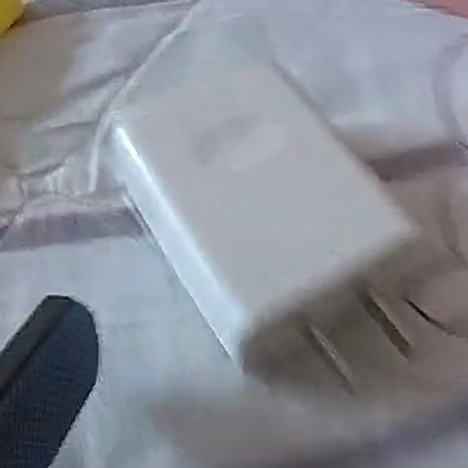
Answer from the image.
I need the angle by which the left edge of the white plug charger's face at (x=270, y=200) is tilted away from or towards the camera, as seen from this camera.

0 degrees

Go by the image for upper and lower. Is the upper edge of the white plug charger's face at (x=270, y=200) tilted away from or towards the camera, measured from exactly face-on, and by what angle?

away by 33 degrees

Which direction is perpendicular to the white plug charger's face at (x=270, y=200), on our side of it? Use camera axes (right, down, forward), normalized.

x=-0.05, y=-0.51, z=-0.86

